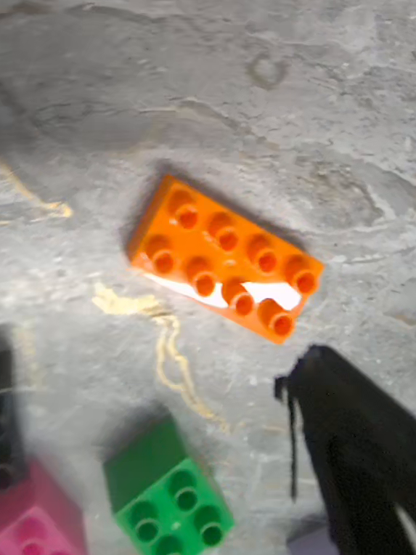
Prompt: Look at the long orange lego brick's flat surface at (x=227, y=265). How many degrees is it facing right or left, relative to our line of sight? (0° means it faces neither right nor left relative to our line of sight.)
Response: Right by 25 degrees.

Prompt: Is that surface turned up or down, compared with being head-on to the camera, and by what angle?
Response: Down by 21 degrees.

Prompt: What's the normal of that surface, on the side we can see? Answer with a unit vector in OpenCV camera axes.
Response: x=0.37, y=0.35, z=-0.86

